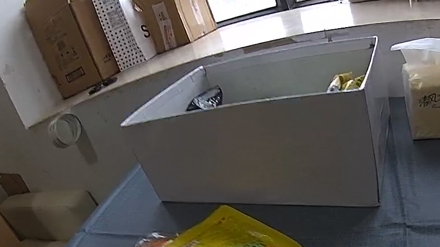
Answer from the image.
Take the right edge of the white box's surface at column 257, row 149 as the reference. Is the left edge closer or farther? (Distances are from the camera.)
Farther
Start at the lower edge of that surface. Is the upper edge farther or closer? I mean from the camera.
Closer
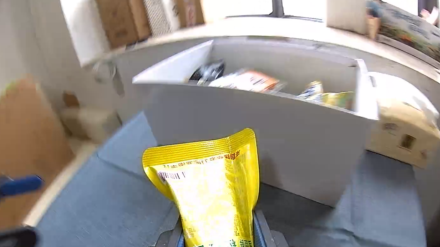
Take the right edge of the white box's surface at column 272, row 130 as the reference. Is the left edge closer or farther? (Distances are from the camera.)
Farther
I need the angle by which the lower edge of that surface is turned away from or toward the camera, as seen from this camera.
34 deg away
